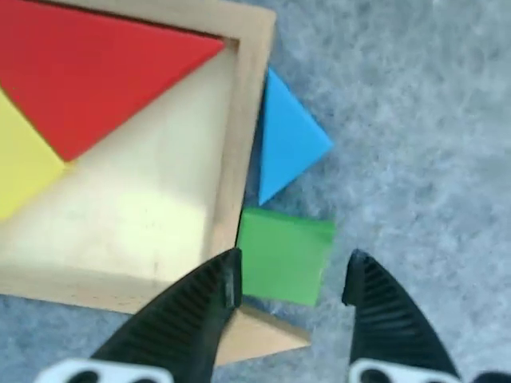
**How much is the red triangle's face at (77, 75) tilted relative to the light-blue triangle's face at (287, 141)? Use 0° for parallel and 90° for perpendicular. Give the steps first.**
Normal (right, down, forward): (-0.03, 0.30, -0.95)
Other normal: (-0.05, 0.31, -0.95)
Result: 1°

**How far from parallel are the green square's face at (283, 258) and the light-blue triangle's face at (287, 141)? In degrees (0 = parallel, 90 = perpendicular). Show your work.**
Normal (right, down, forward): (-0.06, 0.33, -0.94)
Other normal: (-0.05, 0.31, -0.95)
Result: 2°

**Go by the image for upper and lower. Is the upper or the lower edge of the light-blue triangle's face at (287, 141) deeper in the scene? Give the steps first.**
Normal (right, down, forward): (-0.05, 0.31, -0.95)
Result: lower

